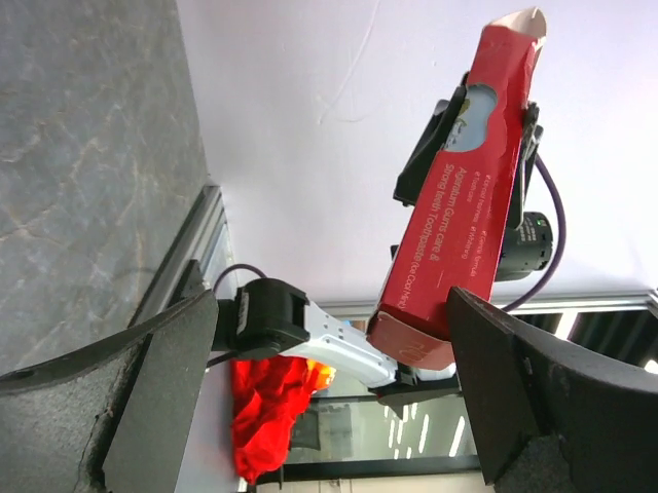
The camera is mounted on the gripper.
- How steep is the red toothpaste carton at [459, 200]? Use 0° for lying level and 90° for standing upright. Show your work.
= Ends: upper [525, 6]; lower [403, 363]
Axis, lower to upper (right, down, forward): (0.40, -0.82, 0.40)
Up: (1.00, -0.04, 0.01)
Result: 26 degrees.
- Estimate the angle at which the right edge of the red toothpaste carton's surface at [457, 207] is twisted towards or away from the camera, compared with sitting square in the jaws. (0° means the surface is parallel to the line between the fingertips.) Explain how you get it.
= Normal (right, down, forward): (-0.02, -0.45, -0.89)
Line between the fingertips: (1.00, -0.01, -0.02)
Result: 0 degrees.
